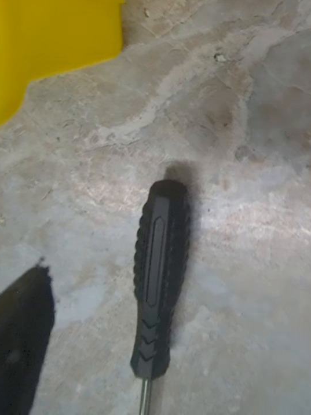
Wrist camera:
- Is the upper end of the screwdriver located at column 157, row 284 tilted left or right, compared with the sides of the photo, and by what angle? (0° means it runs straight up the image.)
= right by 6°
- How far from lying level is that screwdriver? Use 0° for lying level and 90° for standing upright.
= 1°
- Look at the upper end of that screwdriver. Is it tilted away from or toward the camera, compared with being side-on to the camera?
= toward the camera
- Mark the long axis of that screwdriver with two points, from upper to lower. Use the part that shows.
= column 169, row 179 and column 142, row 414
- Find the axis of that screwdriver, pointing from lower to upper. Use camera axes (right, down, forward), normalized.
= [0.07, -0.87, -0.49]
